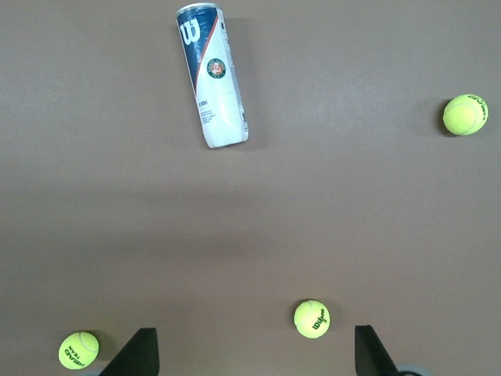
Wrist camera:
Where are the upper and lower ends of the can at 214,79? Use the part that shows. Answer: 195,3 and 230,144
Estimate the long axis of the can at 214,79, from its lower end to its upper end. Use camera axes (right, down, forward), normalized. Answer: (-0.22, -0.96, -0.19)
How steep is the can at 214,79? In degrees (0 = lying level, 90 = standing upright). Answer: 4°
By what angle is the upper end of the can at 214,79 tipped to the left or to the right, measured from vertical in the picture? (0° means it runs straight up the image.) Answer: left by 14°
